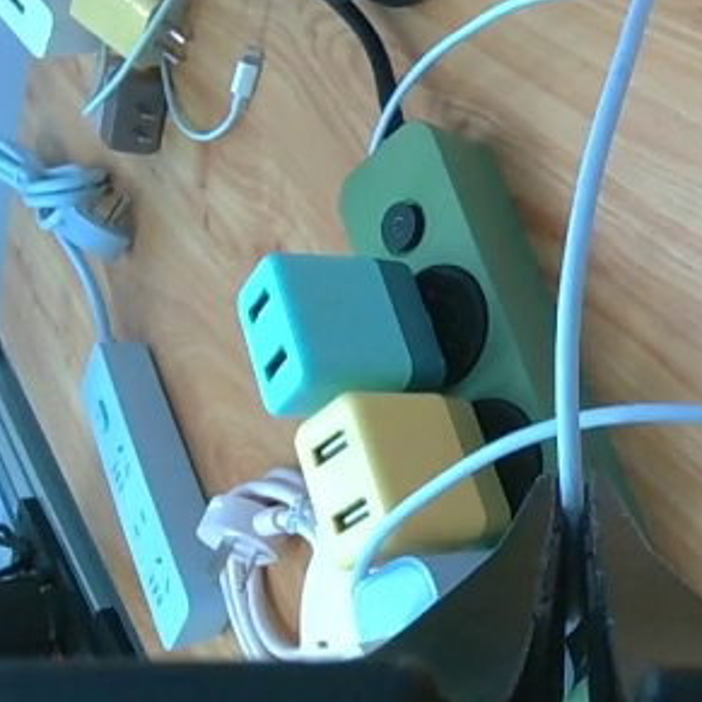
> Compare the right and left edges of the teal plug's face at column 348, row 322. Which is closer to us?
the left edge
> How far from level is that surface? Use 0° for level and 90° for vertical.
85 degrees
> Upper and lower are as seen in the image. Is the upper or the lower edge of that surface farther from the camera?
the upper edge
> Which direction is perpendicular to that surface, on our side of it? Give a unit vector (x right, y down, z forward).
x=0.36, y=-0.53, z=-0.77
